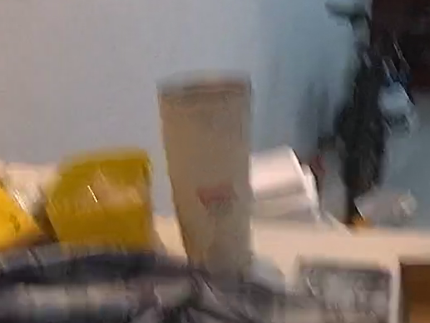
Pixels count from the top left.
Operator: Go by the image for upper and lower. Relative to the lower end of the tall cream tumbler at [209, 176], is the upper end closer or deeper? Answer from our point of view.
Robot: closer
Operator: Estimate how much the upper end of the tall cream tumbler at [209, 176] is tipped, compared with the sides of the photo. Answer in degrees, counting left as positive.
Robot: 6
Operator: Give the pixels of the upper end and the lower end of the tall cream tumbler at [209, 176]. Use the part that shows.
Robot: [203, 76] and [222, 275]
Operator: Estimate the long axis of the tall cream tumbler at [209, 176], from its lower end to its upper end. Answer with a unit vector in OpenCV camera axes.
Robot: [-0.09, -0.93, -0.36]
